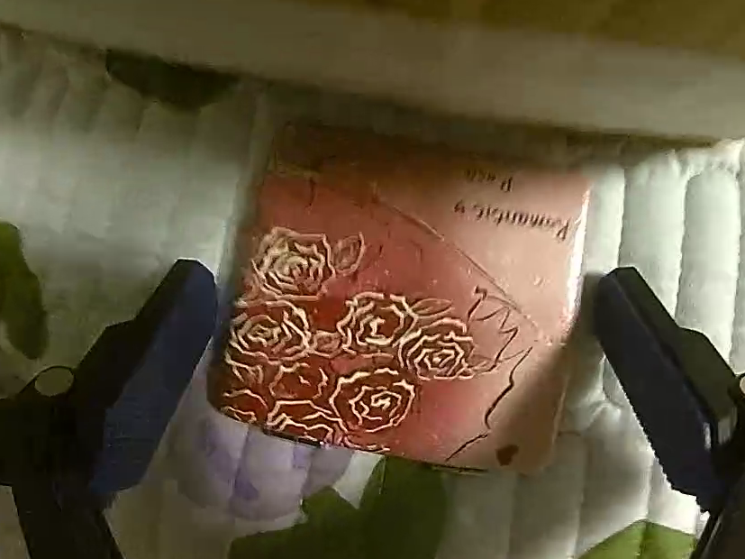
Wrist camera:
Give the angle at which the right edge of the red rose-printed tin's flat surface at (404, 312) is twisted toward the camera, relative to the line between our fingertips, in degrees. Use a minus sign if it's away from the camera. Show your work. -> Normal (right, down, forward): x=-0.06, y=-0.02, z=-1.00
Line between the fingertips: x=1.00, y=0.01, z=-0.06
Result: 0
